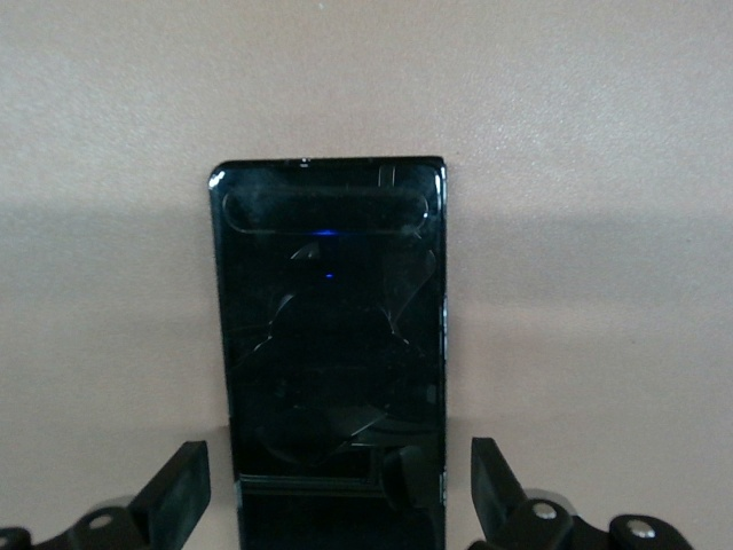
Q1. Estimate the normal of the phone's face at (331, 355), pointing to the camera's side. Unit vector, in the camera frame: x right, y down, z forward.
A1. x=0.03, y=0.15, z=-0.99

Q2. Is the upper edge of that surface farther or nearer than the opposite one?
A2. Nearer.

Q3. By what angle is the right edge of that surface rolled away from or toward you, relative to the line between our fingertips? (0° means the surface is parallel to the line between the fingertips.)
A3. Away from me by 2 degrees.

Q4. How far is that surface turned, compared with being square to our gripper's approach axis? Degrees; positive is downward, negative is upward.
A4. 4

